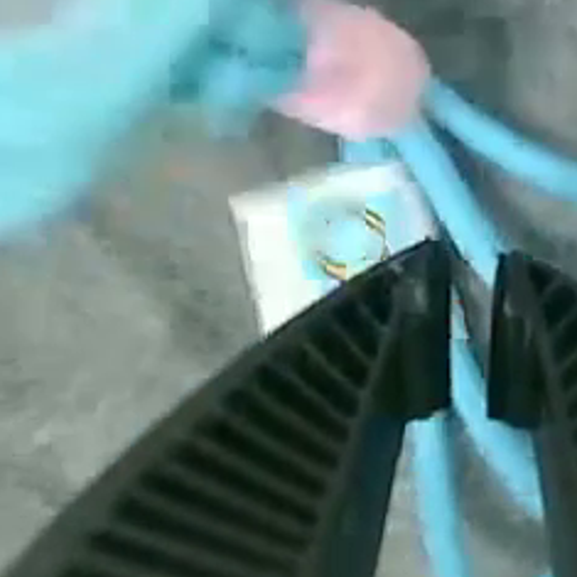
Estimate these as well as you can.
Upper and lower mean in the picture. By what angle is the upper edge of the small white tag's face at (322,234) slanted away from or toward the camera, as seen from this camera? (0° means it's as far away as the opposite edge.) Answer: 0°.
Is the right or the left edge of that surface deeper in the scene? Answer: The left edge.
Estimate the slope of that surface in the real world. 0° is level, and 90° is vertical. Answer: 3°.
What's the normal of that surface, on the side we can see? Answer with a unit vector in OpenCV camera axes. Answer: x=-0.22, y=0.05, z=-0.97
